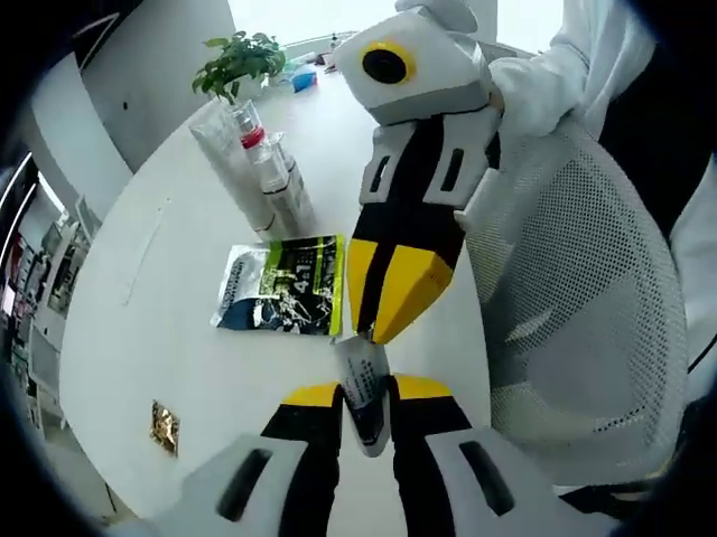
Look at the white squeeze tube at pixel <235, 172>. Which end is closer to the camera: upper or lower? Upper.
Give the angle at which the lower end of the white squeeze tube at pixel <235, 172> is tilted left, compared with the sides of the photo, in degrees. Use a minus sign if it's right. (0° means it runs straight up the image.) -28
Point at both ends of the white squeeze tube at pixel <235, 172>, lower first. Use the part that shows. <272, 236> and <204, 107>
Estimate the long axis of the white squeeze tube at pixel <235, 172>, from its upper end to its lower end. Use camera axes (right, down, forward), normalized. [0.16, 0.56, 0.81]
